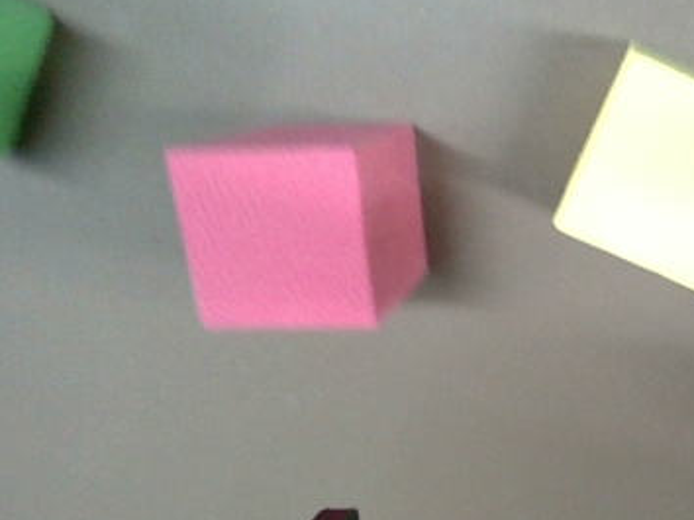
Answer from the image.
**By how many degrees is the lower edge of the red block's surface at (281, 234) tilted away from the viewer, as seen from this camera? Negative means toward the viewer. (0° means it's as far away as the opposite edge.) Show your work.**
Normal (right, down, forward): (-0.35, 0.30, -0.89)
Result: 17

